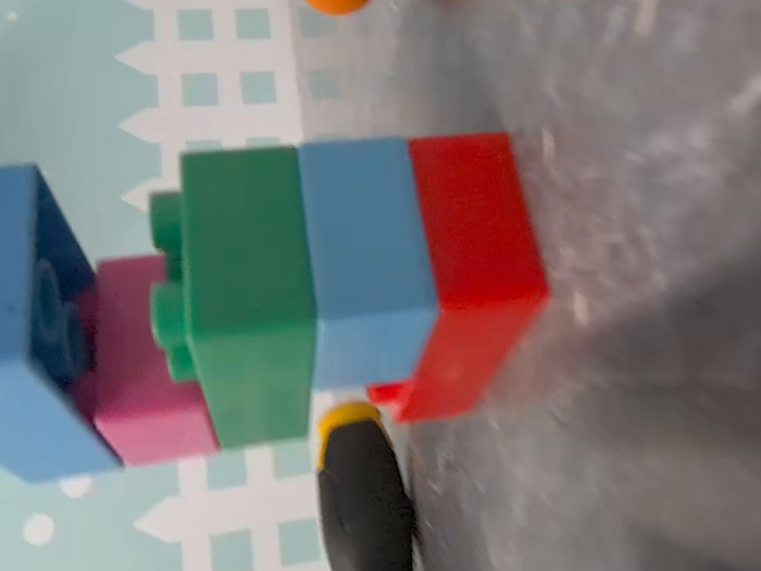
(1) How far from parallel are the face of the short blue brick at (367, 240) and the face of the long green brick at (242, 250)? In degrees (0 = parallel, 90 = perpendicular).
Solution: 2°
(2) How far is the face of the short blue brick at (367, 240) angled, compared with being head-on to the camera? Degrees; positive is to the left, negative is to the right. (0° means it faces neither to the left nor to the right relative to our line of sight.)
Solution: -6
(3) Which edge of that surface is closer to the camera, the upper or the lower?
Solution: Lower
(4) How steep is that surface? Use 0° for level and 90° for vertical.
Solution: 90°
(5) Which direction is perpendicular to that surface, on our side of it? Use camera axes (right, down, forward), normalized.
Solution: [0.11, -0.41, -0.91]
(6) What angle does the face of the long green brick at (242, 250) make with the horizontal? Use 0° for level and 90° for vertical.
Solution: 88°
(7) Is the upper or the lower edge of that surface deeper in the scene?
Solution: Upper
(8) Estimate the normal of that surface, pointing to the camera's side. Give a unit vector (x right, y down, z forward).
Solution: [0.08, -0.40, -0.91]
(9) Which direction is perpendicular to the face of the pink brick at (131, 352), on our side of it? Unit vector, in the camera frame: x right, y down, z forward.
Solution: [0.08, -0.36, -0.93]
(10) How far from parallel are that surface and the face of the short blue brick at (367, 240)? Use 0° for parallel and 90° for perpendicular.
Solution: 4°
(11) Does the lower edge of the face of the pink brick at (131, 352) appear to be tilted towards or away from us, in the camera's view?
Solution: Towards
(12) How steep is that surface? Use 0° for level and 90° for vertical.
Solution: 88°
